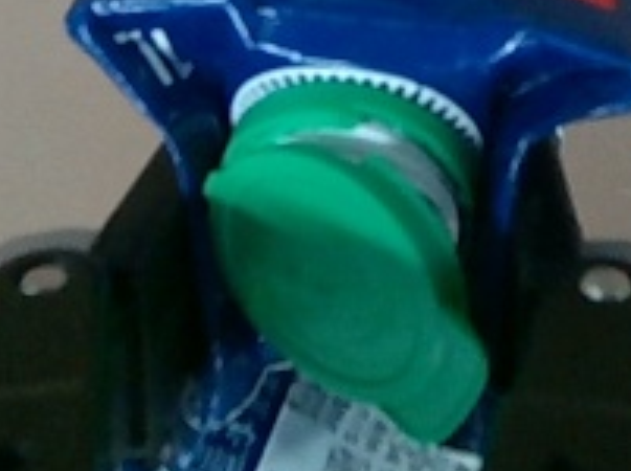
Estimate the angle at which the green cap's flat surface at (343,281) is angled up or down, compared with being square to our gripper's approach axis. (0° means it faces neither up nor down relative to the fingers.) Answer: 8 degrees down
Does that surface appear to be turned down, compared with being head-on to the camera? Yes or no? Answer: yes
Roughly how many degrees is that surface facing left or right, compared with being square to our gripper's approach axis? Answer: 21 degrees left
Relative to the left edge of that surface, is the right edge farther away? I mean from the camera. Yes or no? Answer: no
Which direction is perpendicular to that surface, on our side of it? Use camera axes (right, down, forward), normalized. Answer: (-0.43, 0.52, -0.74)
